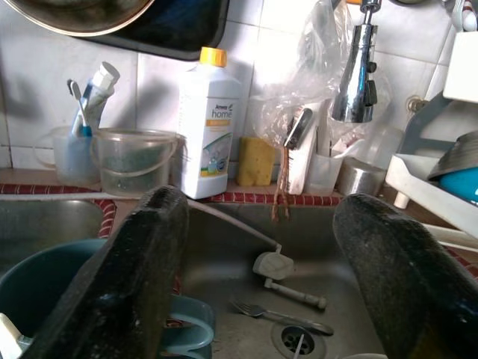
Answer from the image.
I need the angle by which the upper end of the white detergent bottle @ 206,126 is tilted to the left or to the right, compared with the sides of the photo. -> 4° right
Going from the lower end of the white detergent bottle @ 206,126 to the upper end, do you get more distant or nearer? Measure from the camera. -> nearer
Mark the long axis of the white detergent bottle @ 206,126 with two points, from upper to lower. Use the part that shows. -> 212,48 and 201,199
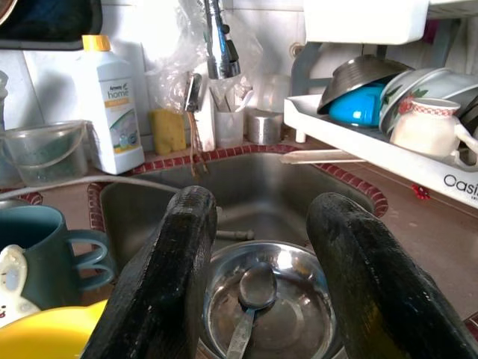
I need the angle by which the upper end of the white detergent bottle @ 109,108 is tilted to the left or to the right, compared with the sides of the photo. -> 10° left
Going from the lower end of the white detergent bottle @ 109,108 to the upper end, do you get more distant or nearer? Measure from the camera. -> nearer
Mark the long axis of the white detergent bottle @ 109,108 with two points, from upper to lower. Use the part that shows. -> 96,35 and 121,173
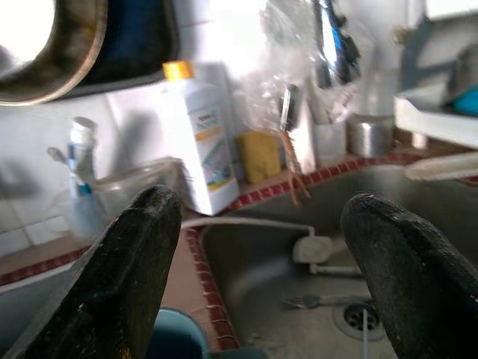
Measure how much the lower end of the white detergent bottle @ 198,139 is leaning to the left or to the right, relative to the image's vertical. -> 16° right
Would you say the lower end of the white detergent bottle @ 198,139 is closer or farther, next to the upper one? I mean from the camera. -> farther
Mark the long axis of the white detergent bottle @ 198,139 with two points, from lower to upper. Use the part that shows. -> 220,212 and 176,60
